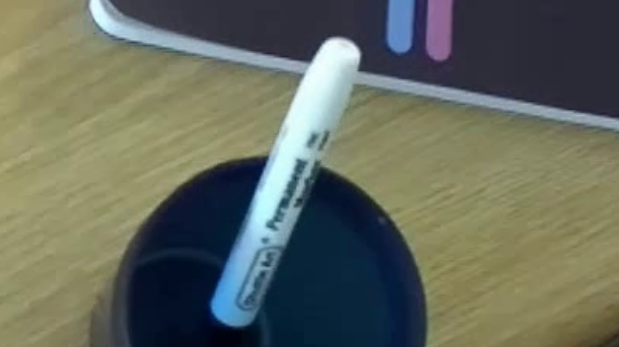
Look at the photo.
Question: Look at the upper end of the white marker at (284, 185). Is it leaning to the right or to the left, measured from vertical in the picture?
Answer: Right

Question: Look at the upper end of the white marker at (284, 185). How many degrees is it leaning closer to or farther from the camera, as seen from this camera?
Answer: 37° closer

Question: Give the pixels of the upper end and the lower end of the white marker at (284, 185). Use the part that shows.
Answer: (346, 38) and (224, 326)

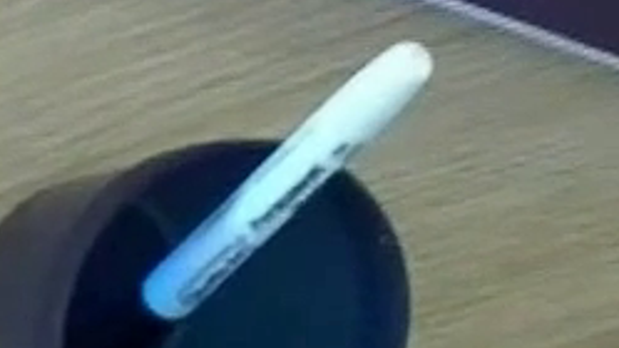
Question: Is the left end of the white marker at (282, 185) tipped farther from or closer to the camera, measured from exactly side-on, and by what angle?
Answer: 44° farther

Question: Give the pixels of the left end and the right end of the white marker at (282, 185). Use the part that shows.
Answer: (151, 310) and (425, 49)

